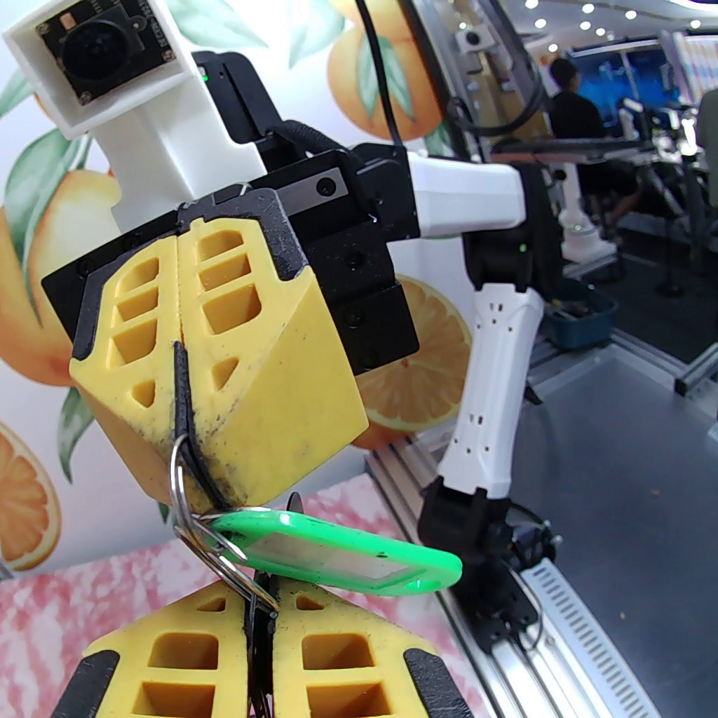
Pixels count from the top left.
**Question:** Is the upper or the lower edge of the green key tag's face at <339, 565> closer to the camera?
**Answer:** Upper

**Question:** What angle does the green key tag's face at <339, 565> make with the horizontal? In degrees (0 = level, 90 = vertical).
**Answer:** 74°

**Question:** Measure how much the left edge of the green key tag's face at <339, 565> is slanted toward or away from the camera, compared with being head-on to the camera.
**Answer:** Toward by 4°

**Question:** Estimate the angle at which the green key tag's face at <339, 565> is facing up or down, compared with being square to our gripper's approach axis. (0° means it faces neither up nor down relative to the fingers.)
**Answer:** Down by 14°

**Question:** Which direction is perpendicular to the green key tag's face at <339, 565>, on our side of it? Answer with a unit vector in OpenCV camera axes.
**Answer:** [0.09, 0.66, -0.75]

